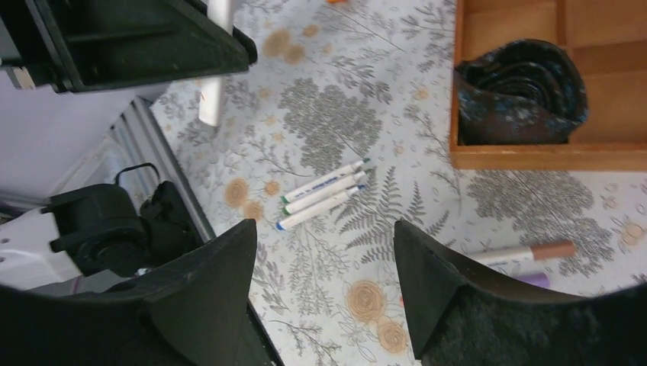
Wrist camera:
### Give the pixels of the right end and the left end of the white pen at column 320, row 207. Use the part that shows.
column 364, row 186 and column 277, row 228

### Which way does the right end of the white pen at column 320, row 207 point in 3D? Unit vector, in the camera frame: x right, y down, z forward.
x=0.86, y=-0.43, z=-0.27

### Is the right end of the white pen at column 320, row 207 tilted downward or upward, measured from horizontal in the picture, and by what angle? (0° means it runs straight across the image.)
26 deg up.

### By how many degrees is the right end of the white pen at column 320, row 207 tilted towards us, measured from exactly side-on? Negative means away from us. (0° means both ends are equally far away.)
18

